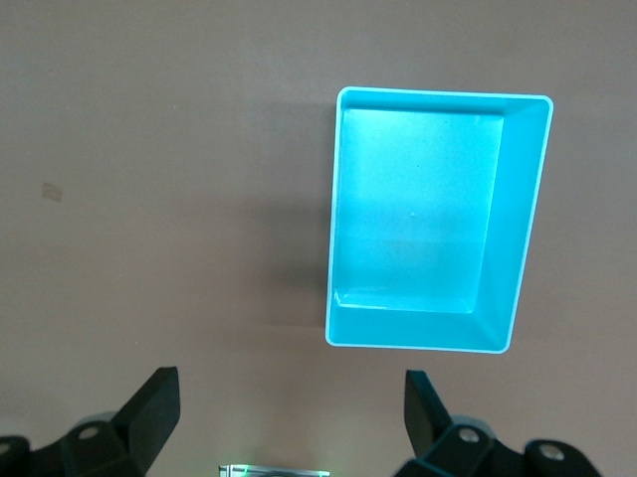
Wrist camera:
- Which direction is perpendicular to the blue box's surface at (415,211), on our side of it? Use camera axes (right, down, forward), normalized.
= x=-0.03, y=0.25, z=-0.97
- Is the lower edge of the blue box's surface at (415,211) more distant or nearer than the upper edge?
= more distant
